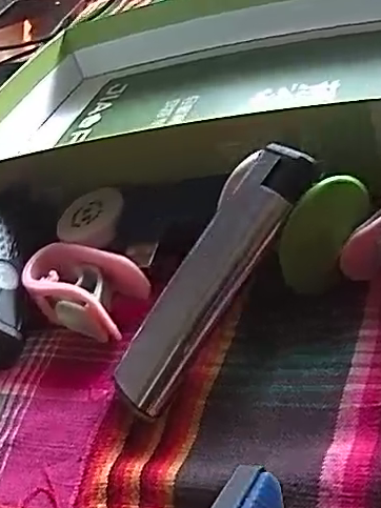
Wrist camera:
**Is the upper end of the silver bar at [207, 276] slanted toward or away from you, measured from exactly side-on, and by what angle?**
0 degrees

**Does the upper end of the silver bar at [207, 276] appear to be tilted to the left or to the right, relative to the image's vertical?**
Right

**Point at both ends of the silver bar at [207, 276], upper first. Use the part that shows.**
[296, 146] and [127, 410]

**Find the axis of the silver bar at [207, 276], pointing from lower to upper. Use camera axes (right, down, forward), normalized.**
x=0.55, y=-0.83, z=0.01

